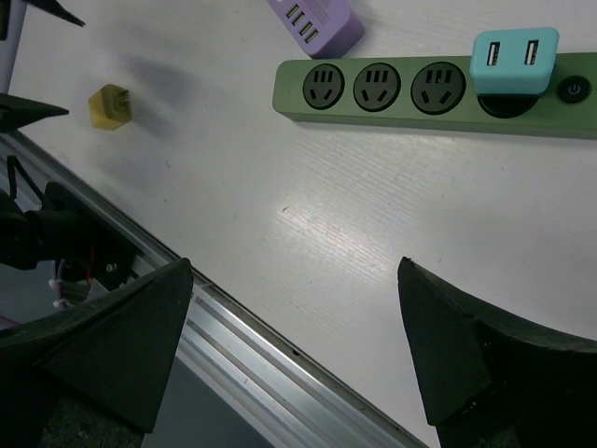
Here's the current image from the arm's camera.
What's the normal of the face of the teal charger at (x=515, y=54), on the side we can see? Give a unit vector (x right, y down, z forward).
[-0.48, 0.03, -0.88]
